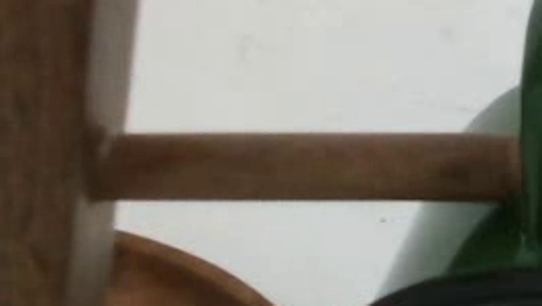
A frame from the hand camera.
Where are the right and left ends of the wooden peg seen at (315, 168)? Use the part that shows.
(520, 172) and (89, 162)
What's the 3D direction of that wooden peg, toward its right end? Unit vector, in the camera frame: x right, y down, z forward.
(0.92, 0.00, -0.40)
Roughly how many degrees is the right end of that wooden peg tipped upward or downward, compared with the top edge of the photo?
Downward by 1 degree.
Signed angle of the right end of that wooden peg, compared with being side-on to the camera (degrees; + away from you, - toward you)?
-22
